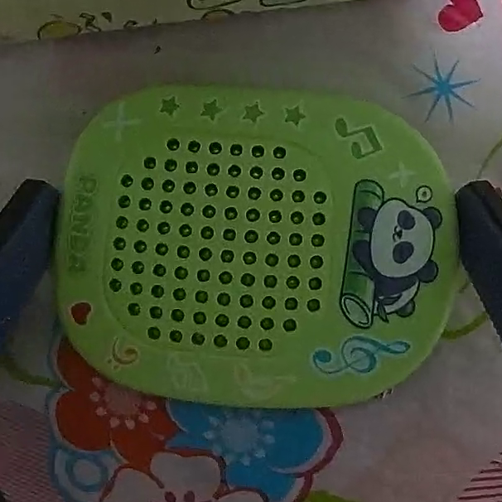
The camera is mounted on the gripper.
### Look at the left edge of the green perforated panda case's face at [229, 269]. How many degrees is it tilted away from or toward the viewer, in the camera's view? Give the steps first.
Normal (right, down, forward): [-0.02, -0.01, -1.00]
Result: Away from the viewer by 3 deg.

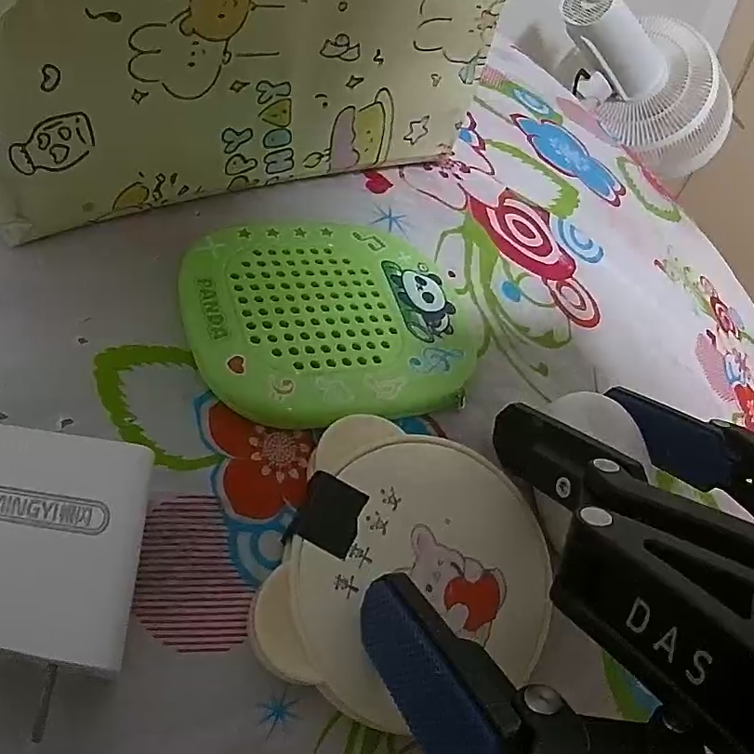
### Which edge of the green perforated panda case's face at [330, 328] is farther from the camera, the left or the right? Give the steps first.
Normal (right, down, forward): [0.36, -0.57, -0.74]
Result: The right edge.

